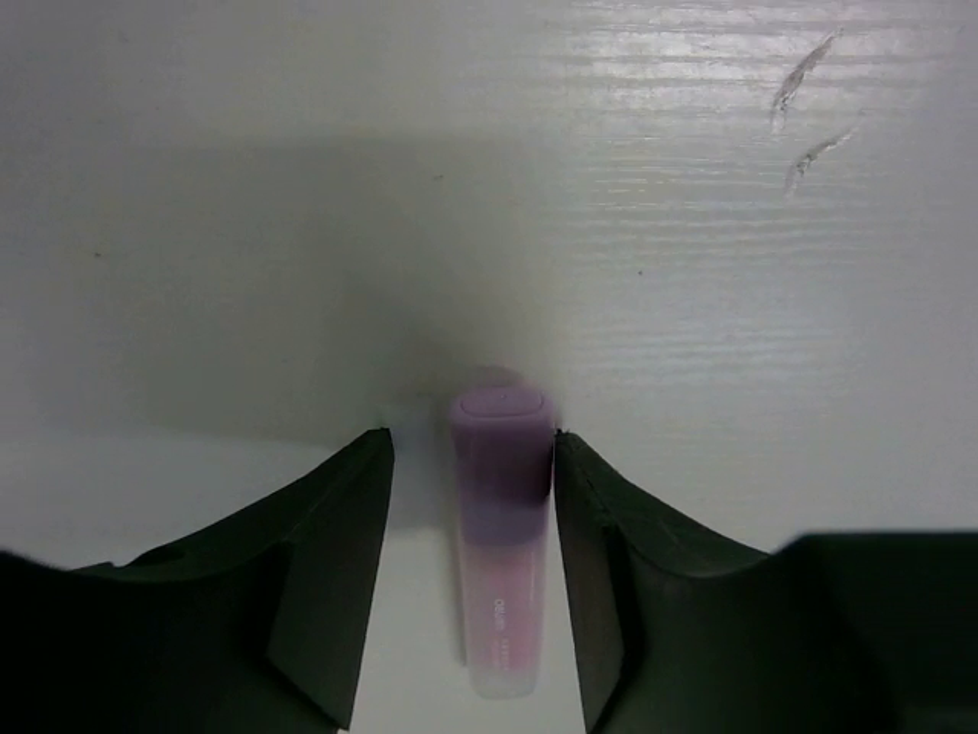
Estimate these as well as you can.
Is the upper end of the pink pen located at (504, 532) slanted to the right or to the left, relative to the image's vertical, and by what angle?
0 degrees
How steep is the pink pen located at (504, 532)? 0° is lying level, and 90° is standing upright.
3 degrees
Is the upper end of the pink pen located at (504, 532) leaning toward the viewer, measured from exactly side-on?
yes
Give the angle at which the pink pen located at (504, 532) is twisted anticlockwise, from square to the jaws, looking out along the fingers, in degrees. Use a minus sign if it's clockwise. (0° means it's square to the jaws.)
0
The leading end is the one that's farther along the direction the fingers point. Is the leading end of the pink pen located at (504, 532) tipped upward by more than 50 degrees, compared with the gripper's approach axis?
yes
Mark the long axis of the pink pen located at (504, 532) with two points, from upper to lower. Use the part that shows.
(503, 386) and (504, 698)
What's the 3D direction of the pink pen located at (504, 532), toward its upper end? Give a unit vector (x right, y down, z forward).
x=-0.02, y=-0.83, z=-0.56
